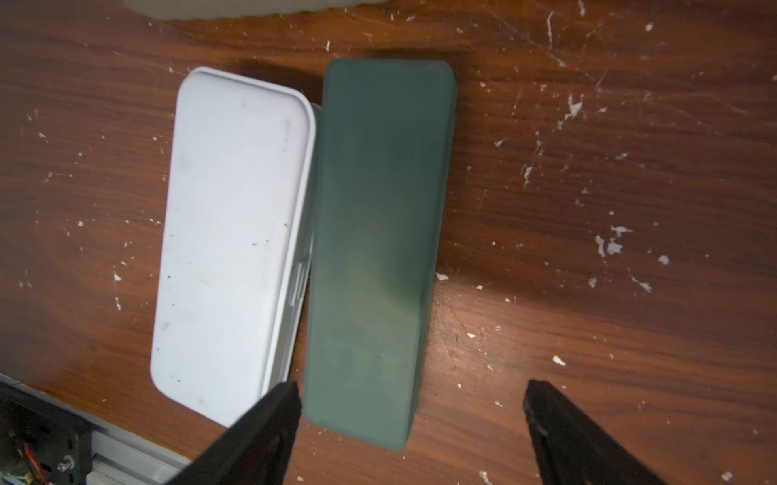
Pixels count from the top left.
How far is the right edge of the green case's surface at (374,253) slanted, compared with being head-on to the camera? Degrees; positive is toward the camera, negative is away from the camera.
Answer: 18
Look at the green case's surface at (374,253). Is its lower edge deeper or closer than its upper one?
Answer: deeper
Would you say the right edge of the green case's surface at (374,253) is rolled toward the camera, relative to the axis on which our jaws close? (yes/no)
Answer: yes
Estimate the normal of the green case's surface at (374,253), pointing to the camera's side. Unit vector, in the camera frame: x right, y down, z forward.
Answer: (-0.25, 0.10, -0.96)
